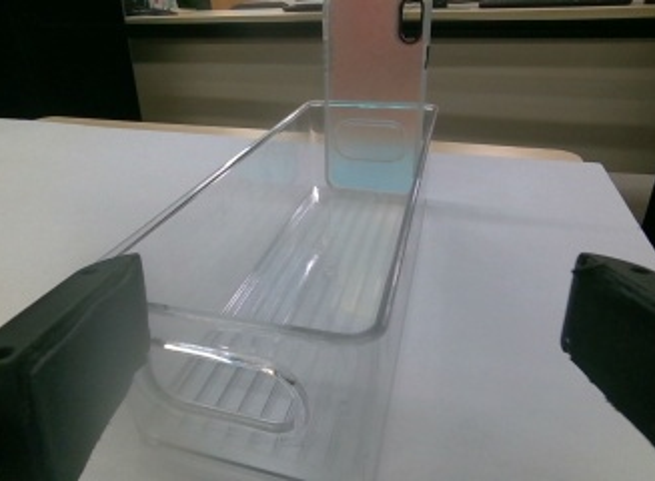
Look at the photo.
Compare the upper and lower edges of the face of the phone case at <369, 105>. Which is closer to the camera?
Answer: The upper edge.
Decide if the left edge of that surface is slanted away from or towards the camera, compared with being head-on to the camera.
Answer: Away from the camera.
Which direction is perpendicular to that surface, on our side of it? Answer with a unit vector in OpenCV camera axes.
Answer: (-0.28, 0.49, -0.82)
